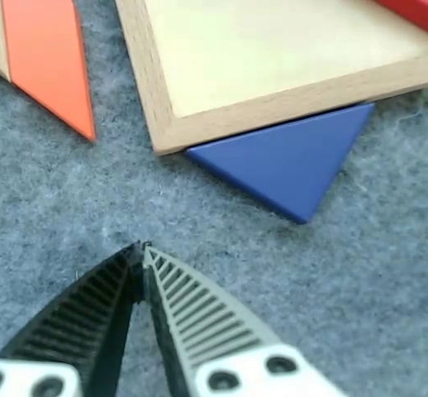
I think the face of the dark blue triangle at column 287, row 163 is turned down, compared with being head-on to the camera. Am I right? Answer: no
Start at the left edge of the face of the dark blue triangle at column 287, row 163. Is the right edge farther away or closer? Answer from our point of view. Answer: farther away
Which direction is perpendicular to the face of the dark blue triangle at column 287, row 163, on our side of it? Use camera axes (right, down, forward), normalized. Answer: (0.10, -0.08, -0.99)
